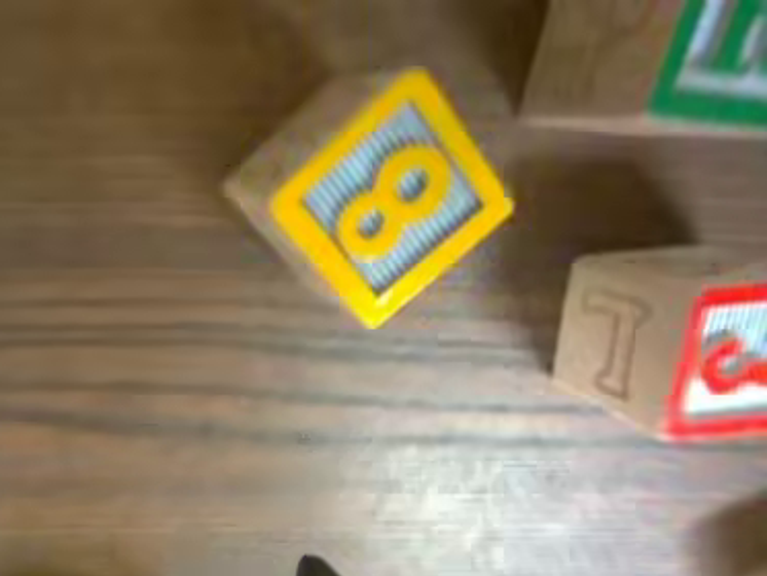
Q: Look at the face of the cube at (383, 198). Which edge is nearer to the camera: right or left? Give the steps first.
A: Normal (right, down, forward): [0.41, 0.25, -0.88]
Result: the left edge
